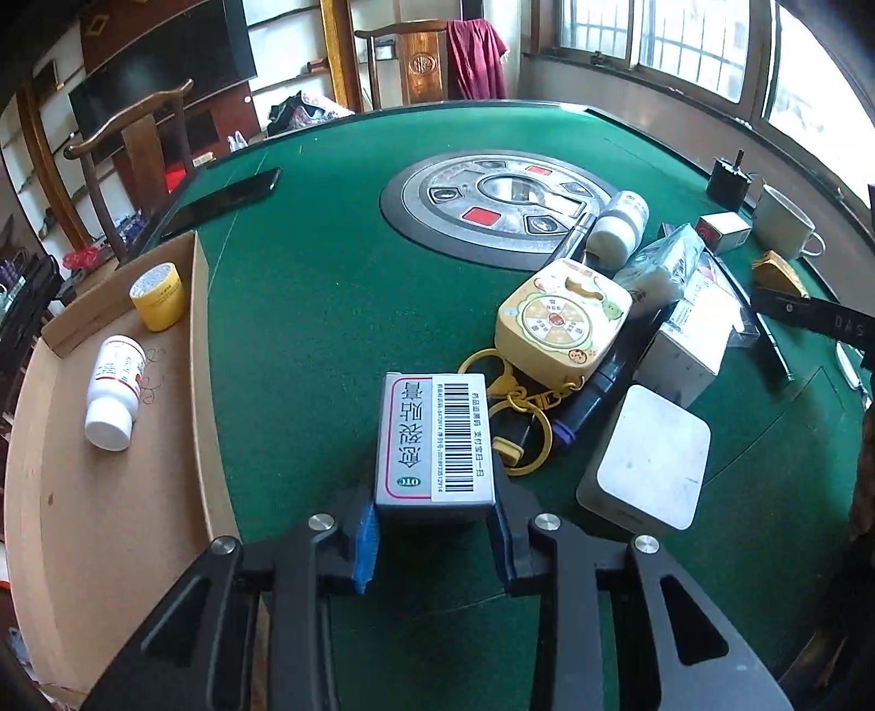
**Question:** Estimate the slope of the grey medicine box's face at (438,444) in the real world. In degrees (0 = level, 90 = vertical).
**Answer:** 3 degrees

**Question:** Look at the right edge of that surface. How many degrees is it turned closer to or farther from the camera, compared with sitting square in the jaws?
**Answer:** 1 degree closer to the camera

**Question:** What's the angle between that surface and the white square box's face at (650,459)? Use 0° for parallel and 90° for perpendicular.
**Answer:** 3 degrees

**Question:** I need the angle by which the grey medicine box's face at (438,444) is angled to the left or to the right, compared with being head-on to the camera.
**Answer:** 0 degrees

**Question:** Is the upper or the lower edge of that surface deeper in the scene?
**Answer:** the upper edge

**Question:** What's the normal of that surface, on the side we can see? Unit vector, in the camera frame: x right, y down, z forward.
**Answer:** x=0.00, y=-0.62, z=-0.78

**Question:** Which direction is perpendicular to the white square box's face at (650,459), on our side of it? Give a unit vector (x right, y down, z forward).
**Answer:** x=-0.05, y=-0.61, z=-0.79

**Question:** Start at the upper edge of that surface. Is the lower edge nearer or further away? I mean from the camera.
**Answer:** nearer

